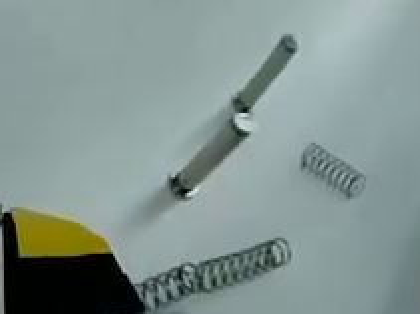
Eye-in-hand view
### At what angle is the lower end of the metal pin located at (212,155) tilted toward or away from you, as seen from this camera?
48° away

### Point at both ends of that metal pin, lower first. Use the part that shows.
(173,193) and (249,115)

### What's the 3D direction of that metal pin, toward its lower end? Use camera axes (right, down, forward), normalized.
(-0.48, 0.48, 0.73)

